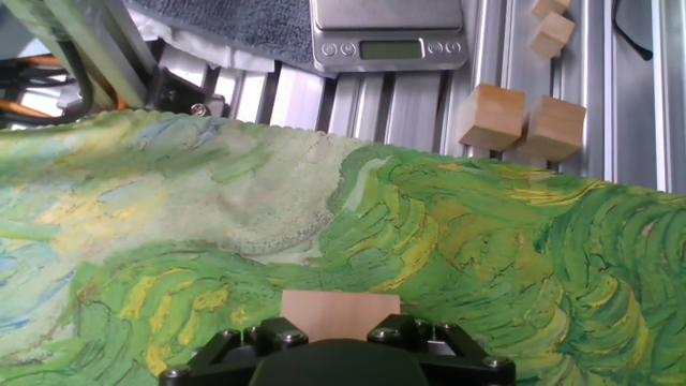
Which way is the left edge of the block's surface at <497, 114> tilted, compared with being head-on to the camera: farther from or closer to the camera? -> closer to the camera
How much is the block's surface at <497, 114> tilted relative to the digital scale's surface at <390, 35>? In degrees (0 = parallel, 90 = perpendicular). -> 12°
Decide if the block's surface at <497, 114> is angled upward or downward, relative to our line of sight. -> upward
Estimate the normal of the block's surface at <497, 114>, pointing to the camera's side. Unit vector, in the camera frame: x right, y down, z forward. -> x=0.08, y=-0.21, z=-0.97
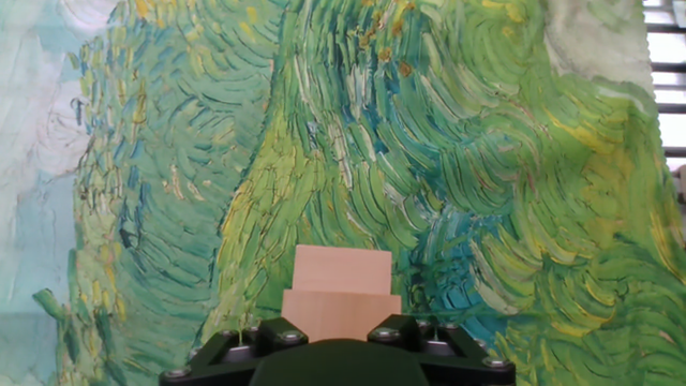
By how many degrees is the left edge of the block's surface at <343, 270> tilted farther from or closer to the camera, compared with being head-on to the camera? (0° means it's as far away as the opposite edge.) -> 4° closer to the camera
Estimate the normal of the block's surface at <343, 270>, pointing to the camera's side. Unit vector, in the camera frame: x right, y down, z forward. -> x=0.07, y=-0.35, z=-0.93
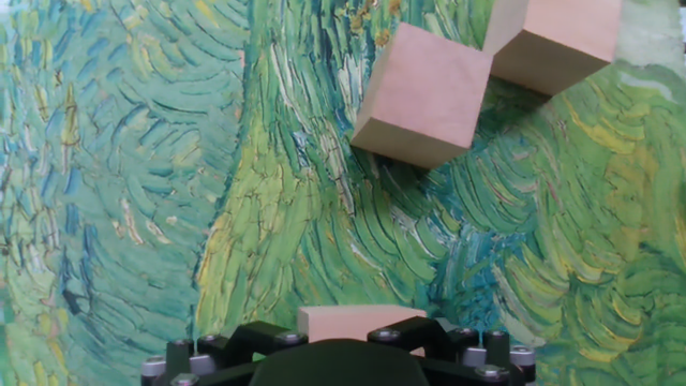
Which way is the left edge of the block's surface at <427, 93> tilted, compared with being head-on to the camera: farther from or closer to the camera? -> closer to the camera
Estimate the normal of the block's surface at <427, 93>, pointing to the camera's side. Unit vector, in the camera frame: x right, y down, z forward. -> x=0.18, y=-0.14, z=-0.97
